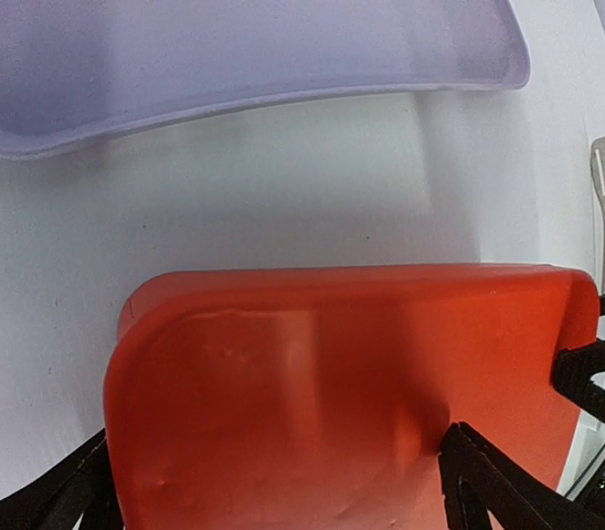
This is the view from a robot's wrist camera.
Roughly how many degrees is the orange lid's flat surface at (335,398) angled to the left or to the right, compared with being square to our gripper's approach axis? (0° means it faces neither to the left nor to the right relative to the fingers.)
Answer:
20° to the right
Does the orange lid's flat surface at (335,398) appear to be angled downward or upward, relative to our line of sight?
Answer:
downward
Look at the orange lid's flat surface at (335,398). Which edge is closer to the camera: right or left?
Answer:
the left edge
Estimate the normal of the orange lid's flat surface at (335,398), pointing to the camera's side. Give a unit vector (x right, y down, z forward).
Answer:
[0.36, 0.10, -0.93]
